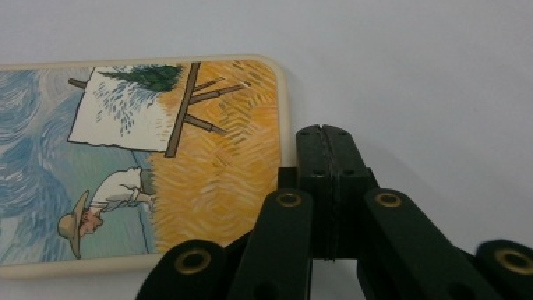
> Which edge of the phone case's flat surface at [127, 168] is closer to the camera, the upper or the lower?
Lower
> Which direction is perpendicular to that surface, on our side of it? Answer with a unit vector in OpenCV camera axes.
[-0.04, -0.37, -0.93]
